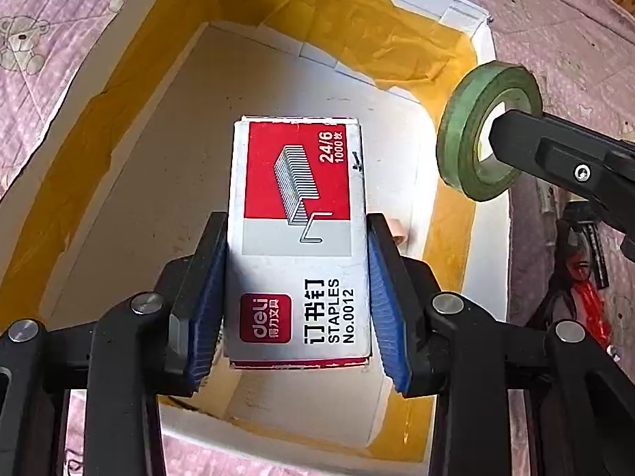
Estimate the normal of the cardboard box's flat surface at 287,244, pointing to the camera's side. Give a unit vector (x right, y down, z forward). x=0.10, y=-0.21, z=-0.97
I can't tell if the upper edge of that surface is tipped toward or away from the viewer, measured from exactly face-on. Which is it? away from the viewer
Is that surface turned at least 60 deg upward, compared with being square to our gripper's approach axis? no
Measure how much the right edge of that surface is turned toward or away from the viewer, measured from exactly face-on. away from the viewer by 2 deg
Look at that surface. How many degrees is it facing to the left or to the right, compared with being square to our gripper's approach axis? to the right by 3 deg
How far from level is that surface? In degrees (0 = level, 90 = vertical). 12 deg
